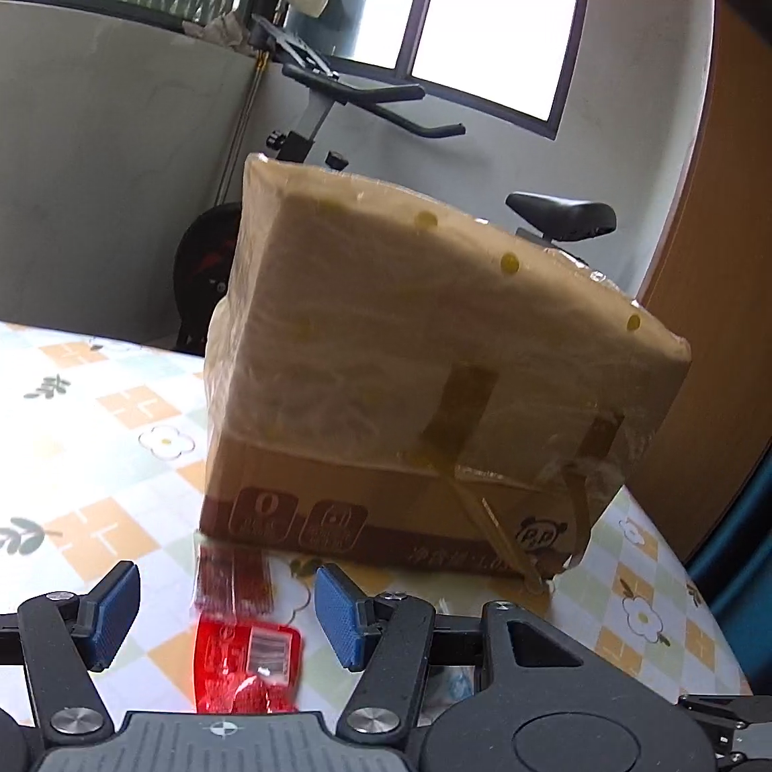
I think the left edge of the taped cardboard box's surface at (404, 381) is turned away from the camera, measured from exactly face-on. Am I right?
no
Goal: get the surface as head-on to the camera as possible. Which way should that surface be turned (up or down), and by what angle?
turn it 31 deg up
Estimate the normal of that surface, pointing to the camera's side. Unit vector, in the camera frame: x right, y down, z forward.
(0.20, 0.51, -0.84)
